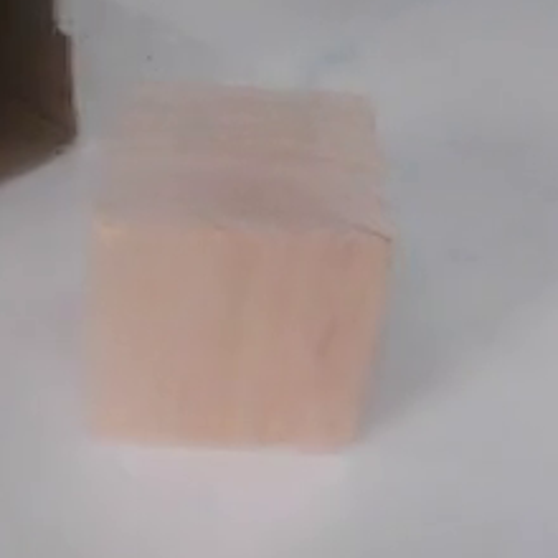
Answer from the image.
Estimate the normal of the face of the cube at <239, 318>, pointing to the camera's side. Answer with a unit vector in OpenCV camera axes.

[0.05, 0.58, -0.81]

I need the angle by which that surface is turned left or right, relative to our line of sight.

2 degrees right

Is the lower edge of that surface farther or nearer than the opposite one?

Farther

